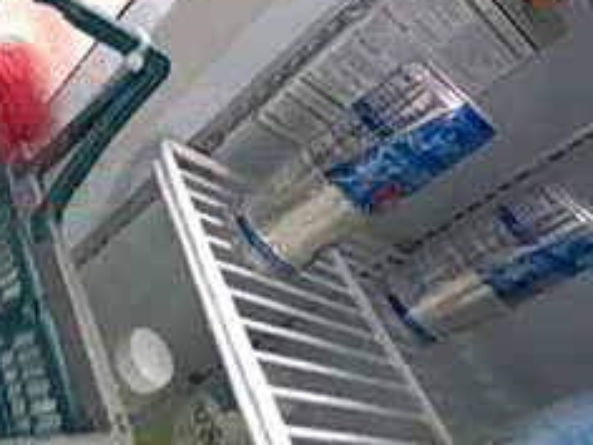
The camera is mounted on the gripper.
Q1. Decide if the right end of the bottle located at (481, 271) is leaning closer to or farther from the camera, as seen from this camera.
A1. closer

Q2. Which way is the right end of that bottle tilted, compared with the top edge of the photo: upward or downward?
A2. up

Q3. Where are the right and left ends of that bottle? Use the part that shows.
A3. (588, 206) and (390, 328)

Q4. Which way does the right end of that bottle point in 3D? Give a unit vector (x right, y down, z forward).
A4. x=0.71, y=-0.62, z=-0.33

